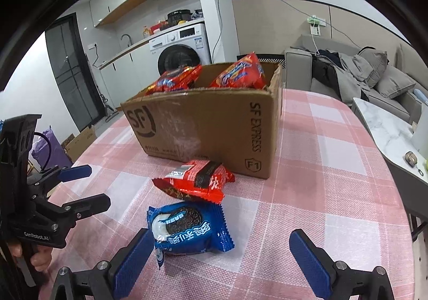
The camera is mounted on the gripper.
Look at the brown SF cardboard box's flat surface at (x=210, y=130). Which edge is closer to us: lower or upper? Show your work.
Normal (right, down, forward): [-0.41, 0.62, -0.67]
Result: upper

